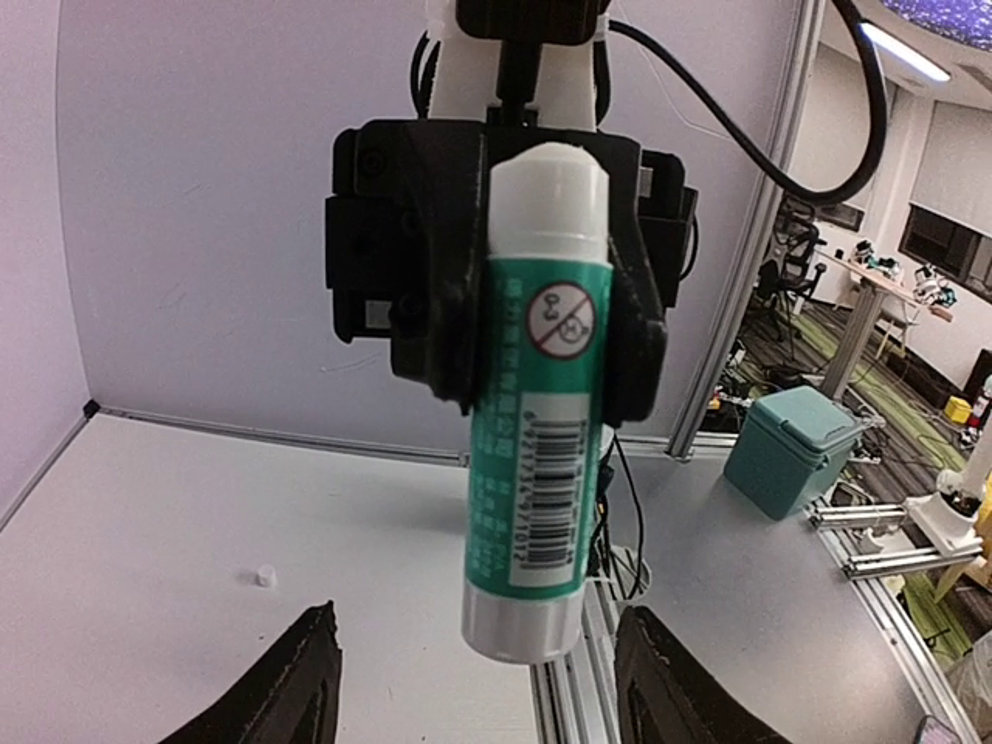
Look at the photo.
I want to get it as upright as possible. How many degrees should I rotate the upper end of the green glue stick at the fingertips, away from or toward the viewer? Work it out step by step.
Ends: upper column 551, row 142; lower column 514, row 663
Axis, lower to upper (right, down, forward): (0.06, -0.99, -0.09)
Up: (0.16, -0.86, -0.49)
Result: turn it 23° toward the viewer
